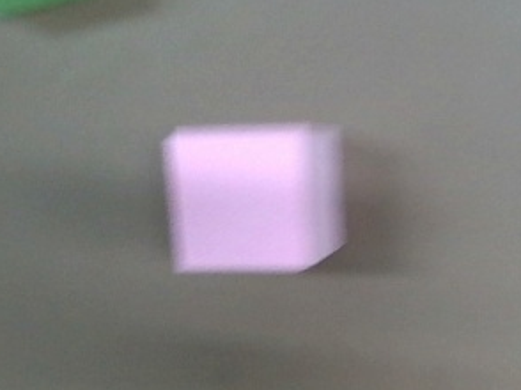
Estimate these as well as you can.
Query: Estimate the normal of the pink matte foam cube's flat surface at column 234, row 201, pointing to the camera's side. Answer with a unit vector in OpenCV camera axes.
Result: [-0.32, 0.07, -0.95]
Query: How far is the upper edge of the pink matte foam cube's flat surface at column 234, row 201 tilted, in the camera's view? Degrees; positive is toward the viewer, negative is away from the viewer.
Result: 5
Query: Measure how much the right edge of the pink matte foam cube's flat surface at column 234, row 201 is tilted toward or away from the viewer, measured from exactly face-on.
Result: toward by 21 deg
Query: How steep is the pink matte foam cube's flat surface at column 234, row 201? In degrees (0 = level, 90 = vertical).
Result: 1 deg
